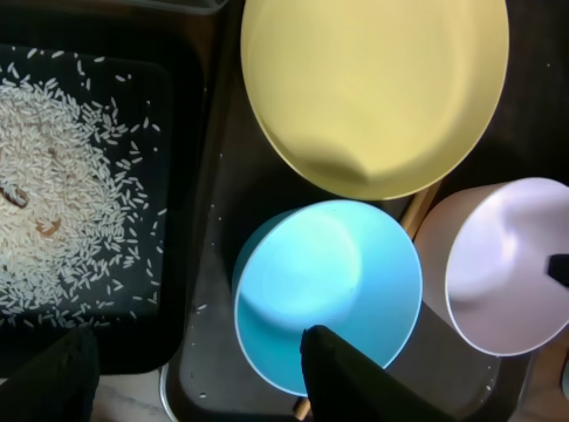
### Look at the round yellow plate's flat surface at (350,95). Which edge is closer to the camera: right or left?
The left edge

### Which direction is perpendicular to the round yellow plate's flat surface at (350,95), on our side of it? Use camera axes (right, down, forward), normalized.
[0.40, 0.14, -0.91]

